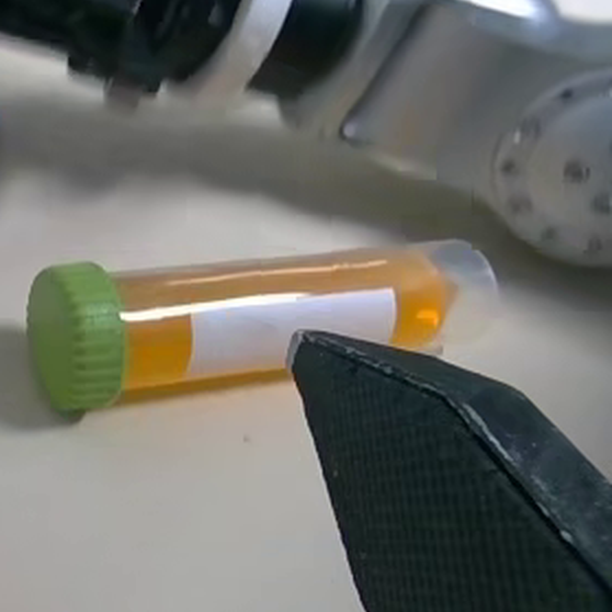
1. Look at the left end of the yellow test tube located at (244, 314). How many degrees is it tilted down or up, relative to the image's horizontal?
10° down
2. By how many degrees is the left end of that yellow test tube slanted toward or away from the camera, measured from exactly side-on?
36° toward
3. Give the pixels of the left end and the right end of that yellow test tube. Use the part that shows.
(31, 350) and (494, 272)
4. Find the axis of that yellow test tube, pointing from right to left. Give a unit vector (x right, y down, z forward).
[-0.78, 0.15, -0.60]
